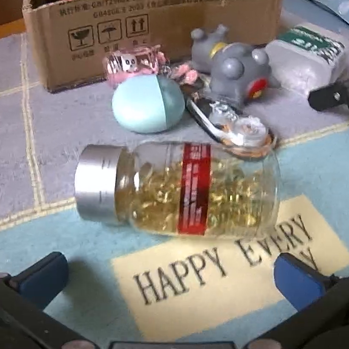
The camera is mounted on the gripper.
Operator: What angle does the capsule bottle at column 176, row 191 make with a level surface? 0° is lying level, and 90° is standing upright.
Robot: 2 degrees
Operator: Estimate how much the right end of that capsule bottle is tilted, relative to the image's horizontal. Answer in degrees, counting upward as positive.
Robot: -5
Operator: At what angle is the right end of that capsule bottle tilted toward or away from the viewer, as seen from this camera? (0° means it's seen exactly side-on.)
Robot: away by 1 degree
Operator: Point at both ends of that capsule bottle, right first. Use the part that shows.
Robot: column 279, row 199 and column 73, row 181
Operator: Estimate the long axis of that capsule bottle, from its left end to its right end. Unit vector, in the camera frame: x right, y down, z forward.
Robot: x=1.00, y=0.09, z=0.00
